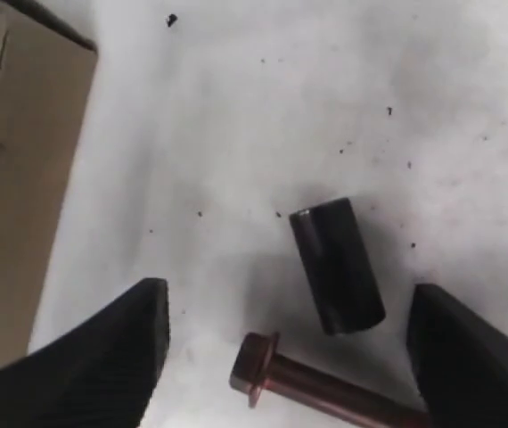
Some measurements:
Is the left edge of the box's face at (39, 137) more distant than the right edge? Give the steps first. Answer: Normal (right, down, forward): x=0.93, y=0.25, z=-0.27
Result: Nope
